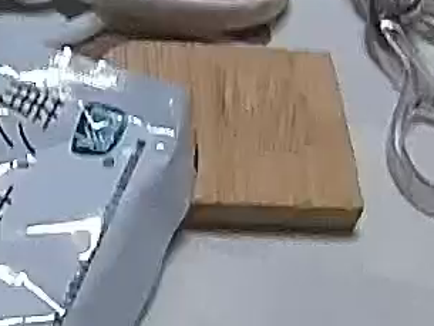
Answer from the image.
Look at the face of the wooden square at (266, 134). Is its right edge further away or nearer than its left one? Further away
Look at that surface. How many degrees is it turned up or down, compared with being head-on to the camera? Up by 40°
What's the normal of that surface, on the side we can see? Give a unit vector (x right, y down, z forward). x=0.18, y=-0.60, z=-0.78
